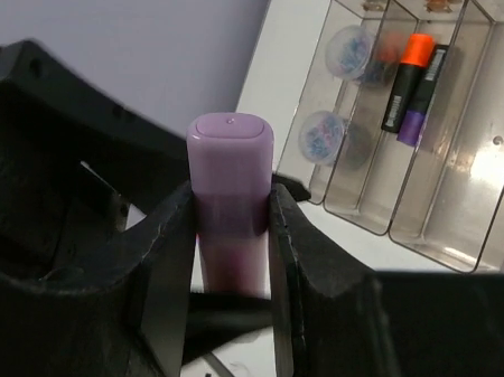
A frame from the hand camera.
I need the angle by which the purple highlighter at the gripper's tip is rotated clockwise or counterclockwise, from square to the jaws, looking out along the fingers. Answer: 0°.
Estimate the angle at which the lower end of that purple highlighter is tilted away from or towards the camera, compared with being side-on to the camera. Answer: 43° away.
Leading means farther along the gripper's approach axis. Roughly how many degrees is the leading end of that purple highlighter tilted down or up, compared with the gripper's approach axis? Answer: 73° up.
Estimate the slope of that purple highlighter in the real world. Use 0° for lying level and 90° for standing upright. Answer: 32°.
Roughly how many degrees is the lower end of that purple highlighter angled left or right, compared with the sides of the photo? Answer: 2° right.
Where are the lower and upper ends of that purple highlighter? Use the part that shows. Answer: (x=236, y=297) and (x=229, y=112)
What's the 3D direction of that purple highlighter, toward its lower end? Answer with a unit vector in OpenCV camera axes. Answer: (0.00, 0.77, 0.64)
